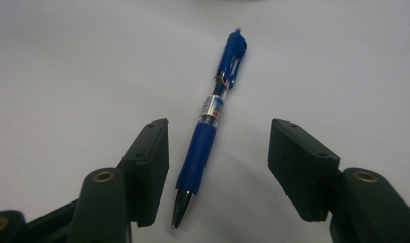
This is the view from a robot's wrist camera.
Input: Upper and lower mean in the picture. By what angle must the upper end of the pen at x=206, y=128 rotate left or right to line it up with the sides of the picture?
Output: Turn it left by 19°
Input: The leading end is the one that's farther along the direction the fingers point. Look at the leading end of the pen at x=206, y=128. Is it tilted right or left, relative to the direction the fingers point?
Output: Right
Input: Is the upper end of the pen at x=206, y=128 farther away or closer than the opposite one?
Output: Farther away
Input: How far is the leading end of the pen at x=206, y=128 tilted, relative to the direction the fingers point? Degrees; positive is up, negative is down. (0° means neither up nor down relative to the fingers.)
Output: 37
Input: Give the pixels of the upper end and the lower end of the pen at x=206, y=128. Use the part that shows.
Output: x=240, y=30 and x=173, y=226
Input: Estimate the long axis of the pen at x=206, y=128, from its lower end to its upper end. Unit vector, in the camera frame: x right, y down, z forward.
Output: (0.28, -0.78, 0.56)
